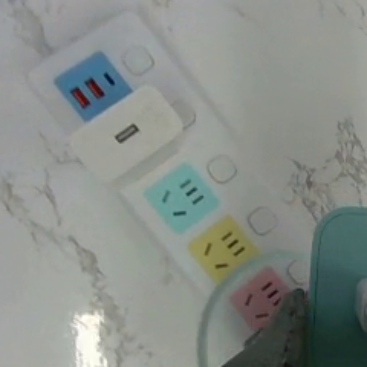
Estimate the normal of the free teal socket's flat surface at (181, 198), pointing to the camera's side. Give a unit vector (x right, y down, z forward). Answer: (0.01, -0.09, -1.00)
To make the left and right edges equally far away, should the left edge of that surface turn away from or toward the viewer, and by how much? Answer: 0°.
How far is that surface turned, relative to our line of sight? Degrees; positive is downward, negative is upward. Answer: -4
